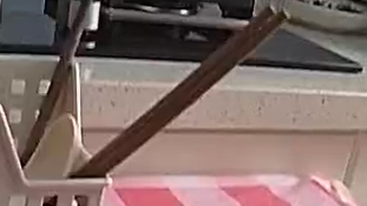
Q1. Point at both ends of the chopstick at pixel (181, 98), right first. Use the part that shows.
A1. (280, 10) and (77, 184)

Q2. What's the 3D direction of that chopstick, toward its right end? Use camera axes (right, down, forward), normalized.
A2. (0.72, -0.59, -0.35)

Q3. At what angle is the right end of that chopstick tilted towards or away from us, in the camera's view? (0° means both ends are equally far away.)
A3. Towards by 21 degrees

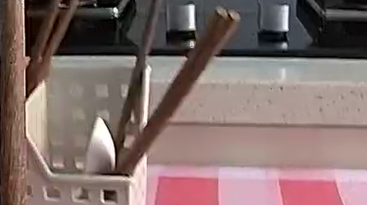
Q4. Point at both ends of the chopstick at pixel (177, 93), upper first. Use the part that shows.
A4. (232, 9) and (120, 175)

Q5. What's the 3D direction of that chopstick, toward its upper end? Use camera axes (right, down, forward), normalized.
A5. (0.41, -0.58, -0.70)

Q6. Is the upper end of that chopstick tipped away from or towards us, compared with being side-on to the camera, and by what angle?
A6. Towards by 45 degrees

